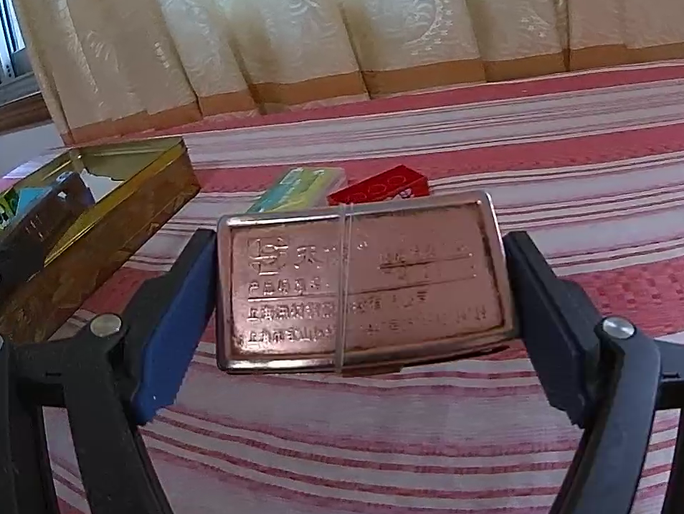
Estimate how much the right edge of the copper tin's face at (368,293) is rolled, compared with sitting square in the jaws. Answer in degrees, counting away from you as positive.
-4
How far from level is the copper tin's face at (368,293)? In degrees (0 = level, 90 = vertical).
32 degrees
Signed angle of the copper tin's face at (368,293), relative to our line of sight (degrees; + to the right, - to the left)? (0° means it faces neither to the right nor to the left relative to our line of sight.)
-2
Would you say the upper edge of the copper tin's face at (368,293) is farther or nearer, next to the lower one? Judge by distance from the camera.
farther
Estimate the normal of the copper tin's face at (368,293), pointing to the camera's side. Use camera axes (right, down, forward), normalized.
(-0.09, -0.36, -0.93)
